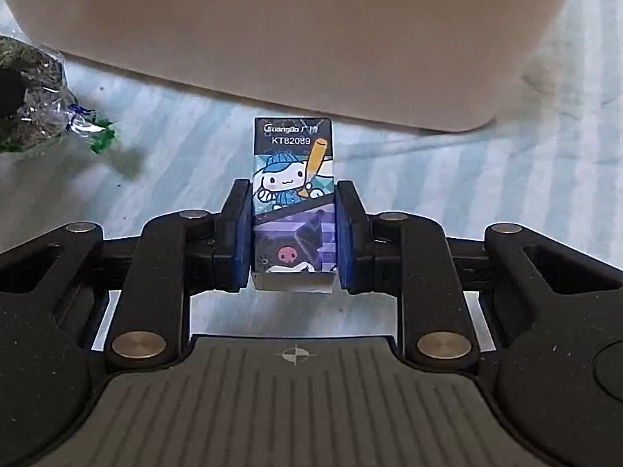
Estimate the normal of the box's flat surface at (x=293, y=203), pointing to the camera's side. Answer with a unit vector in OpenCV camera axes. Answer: x=-0.01, y=-0.45, z=-0.89
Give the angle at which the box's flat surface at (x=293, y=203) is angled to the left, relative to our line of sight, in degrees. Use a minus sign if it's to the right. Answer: 2
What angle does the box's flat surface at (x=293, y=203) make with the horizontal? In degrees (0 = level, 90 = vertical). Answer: 9 deg.
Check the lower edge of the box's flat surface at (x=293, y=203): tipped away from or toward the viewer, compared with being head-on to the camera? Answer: Toward.
